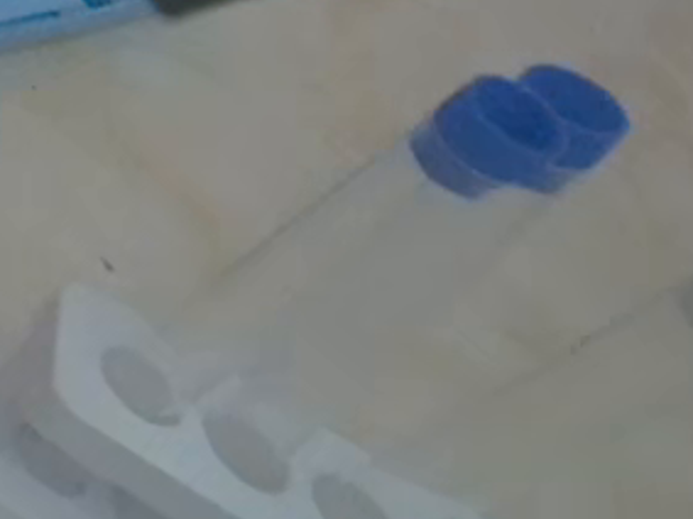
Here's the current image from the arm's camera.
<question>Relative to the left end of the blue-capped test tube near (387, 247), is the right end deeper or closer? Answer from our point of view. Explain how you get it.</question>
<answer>Ends: right (588, 79); left (200, 404)
Axis, left to right (right, down, forward): (0.48, -0.49, -0.73)
Result: closer</answer>
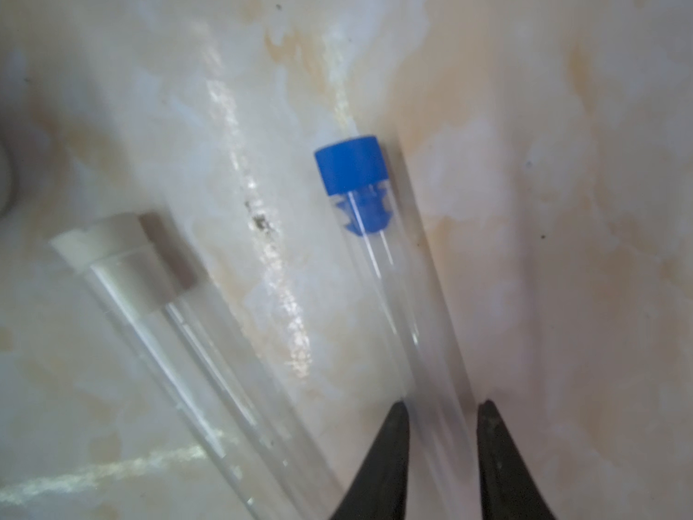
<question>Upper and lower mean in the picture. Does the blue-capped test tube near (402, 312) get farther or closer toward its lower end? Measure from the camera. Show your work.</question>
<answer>Ends: lower (473, 515); upper (343, 141)
Axis, upper to lower (right, down, forward): (0.36, 0.91, 0.20)
Result: farther</answer>
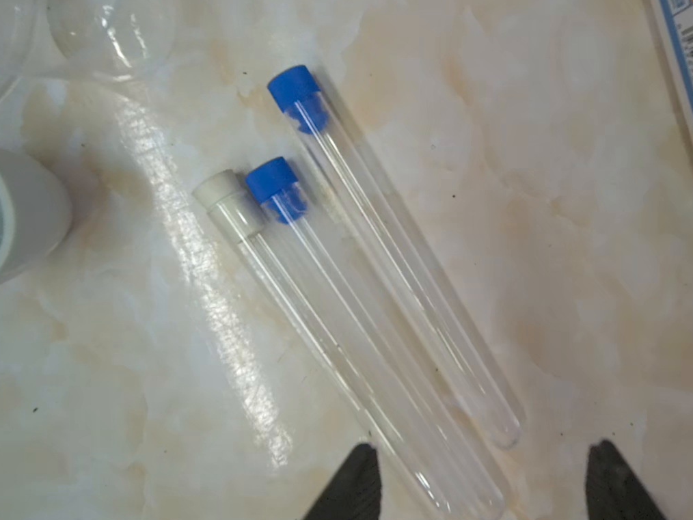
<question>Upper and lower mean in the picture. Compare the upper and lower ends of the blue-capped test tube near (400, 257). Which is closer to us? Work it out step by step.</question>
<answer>Ends: upper (281, 72); lower (517, 440)
Axis, lower to upper (right, down, forward): (-0.57, -0.82, -0.10)
Result: upper</answer>
